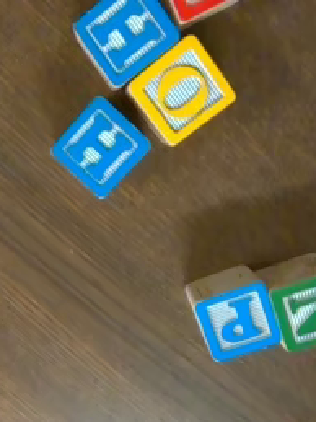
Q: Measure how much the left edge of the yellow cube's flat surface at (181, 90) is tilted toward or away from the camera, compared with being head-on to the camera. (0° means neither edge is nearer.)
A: toward the camera by 9 degrees
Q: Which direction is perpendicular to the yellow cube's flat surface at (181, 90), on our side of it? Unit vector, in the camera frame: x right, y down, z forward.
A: [0.12, 0.14, -0.98]
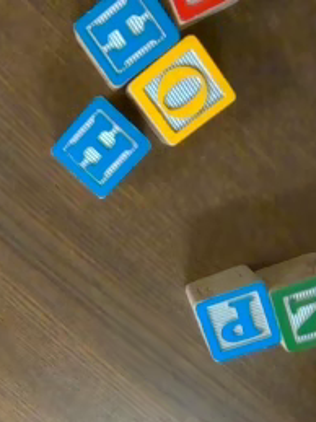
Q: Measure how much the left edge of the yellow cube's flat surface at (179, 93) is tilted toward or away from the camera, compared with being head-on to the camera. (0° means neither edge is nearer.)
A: toward the camera by 8 degrees
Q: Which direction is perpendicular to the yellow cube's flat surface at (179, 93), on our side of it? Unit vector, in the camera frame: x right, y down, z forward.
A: [0.10, 0.24, -0.96]
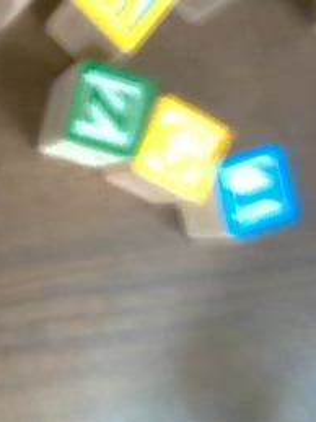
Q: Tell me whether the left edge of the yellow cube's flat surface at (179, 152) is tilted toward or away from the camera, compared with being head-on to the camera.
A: toward the camera
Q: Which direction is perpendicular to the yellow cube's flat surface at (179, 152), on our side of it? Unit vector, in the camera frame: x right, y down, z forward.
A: [0.48, -0.01, -0.87]
